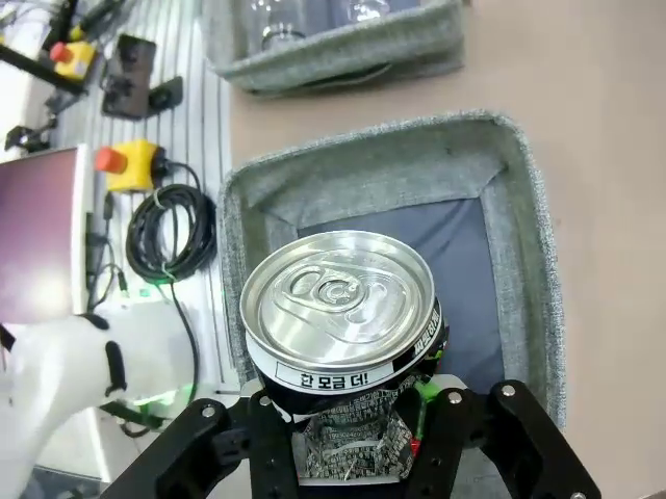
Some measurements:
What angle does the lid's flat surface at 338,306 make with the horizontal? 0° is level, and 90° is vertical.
34°
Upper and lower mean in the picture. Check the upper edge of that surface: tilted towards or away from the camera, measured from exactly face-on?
away
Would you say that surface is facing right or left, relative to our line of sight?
left
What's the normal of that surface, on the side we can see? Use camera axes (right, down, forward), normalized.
x=-0.14, y=-0.61, z=-0.78
